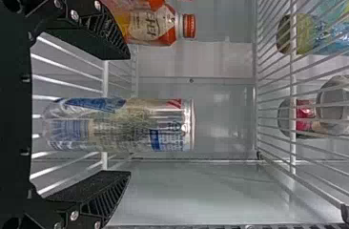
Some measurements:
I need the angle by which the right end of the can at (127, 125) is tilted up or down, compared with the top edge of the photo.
Up by 1°
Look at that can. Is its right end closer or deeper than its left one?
Closer
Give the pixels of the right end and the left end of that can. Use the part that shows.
(194, 124) and (43, 127)
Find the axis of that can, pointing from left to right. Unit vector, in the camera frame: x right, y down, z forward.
[0.99, -0.01, -0.10]
